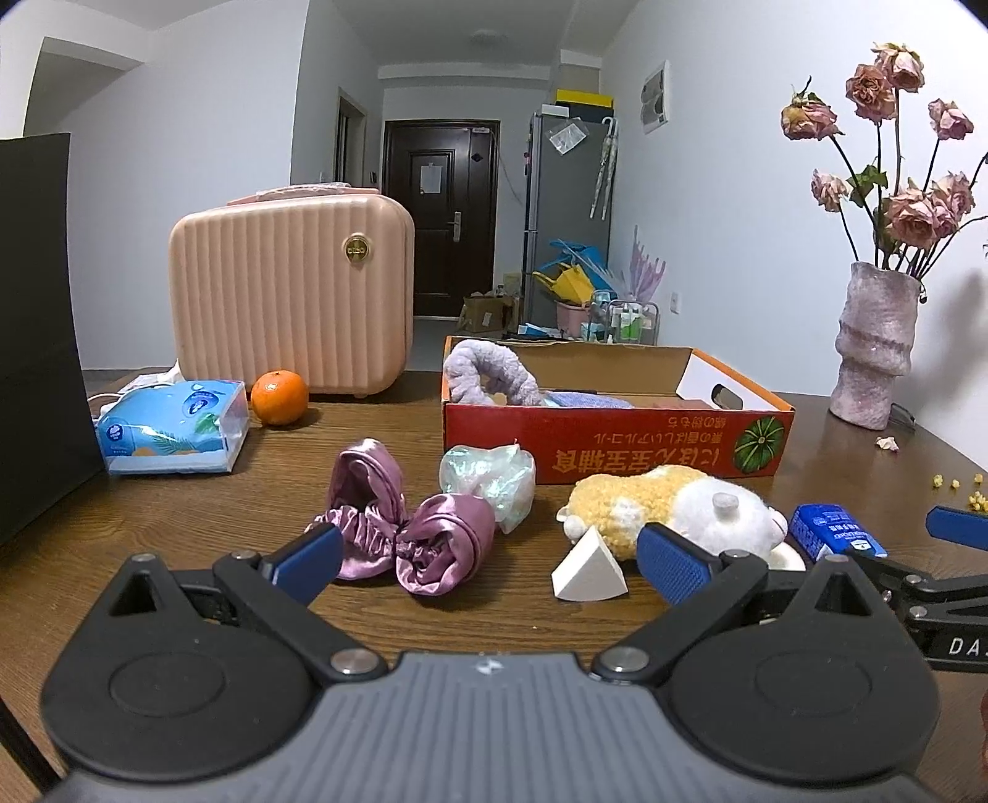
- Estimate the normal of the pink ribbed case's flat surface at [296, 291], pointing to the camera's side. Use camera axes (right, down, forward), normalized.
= x=0.05, y=0.35, z=-0.93
